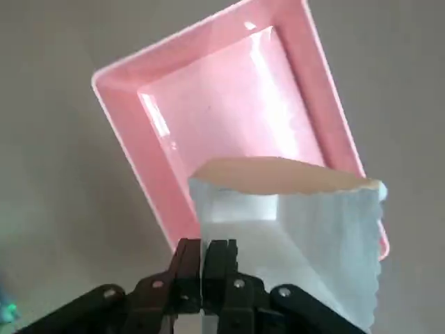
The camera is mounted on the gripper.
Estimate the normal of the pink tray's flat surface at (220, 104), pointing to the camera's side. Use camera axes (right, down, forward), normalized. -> (-0.07, 0.19, -0.98)
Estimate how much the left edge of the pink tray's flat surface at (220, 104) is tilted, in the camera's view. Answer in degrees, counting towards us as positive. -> -4
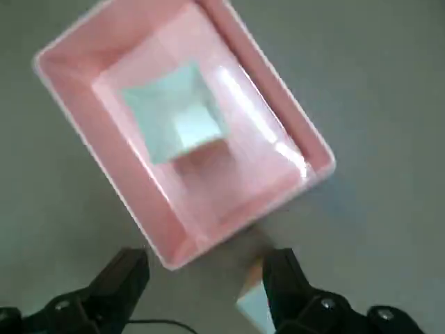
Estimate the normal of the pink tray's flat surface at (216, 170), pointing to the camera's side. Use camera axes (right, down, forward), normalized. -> (-0.12, 0.03, -0.99)
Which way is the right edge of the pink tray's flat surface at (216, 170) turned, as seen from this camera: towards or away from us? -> towards us
